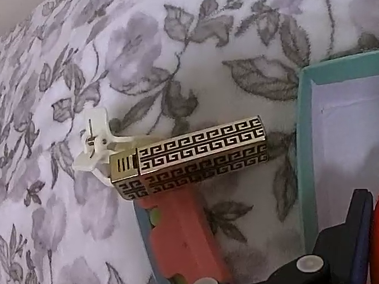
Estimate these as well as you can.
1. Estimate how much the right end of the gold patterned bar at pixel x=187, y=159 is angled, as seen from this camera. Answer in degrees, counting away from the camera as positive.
-4
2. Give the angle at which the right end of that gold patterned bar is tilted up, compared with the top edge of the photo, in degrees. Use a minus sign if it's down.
16
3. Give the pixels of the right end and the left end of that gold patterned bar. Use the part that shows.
x=266, y=136 and x=110, y=181
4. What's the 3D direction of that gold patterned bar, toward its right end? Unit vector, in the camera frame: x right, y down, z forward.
x=0.97, y=-0.26, z=-0.04
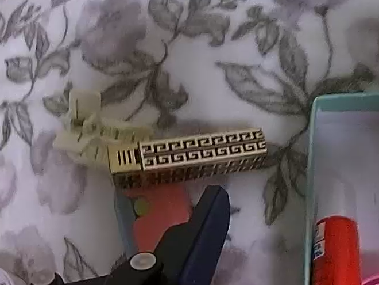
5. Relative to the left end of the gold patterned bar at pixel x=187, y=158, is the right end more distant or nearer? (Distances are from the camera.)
More distant.
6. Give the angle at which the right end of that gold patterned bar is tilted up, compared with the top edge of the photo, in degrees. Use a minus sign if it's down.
9
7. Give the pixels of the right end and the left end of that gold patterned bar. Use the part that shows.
x=266, y=145 and x=110, y=170
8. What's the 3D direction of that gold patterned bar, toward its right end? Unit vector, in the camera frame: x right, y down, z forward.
x=0.97, y=-0.15, z=0.17
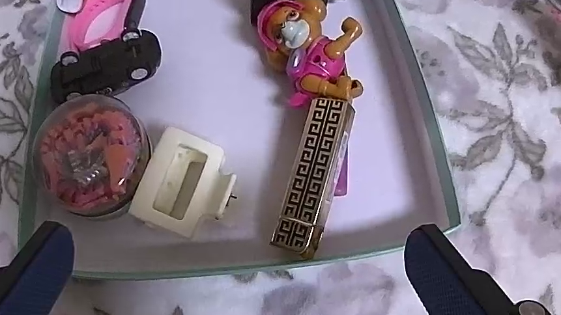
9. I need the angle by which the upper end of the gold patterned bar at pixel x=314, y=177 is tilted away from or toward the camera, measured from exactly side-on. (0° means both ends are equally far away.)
7 degrees away.
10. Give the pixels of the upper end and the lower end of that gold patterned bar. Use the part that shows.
x=334, y=98 and x=290, y=255
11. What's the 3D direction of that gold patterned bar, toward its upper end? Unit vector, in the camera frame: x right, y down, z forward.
x=0.28, y=-0.95, z=0.14
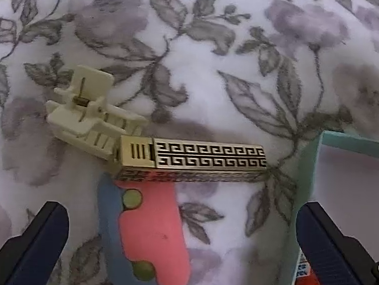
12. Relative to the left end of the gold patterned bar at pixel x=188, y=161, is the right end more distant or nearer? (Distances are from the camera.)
More distant.
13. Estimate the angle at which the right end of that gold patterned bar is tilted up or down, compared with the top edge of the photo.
3 degrees down.
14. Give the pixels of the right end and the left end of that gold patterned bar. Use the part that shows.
x=266, y=164 and x=110, y=156
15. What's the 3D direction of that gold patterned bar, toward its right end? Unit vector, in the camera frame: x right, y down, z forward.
x=0.89, y=0.07, z=0.45
